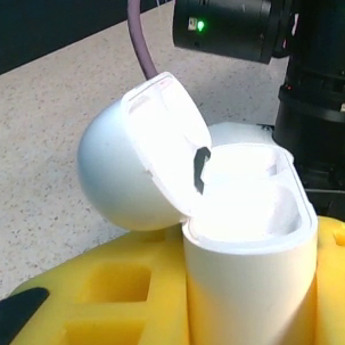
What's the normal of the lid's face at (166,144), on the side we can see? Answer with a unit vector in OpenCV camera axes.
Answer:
[0.82, -0.44, -0.36]
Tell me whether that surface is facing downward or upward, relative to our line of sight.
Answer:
up
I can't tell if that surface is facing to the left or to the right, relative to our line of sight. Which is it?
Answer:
right
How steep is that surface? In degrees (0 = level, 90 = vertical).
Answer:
64°
